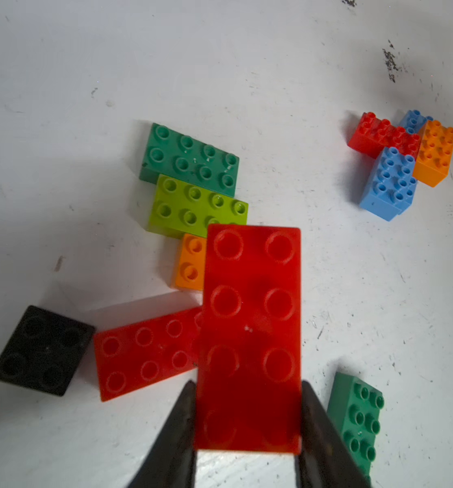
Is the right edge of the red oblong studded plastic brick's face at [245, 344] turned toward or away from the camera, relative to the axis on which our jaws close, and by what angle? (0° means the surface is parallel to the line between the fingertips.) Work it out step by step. Normal (right, down, forward): [-0.03, -0.16, -0.99]
Line between the fingertips: [1.00, 0.00, -0.07]
Result: 2° away
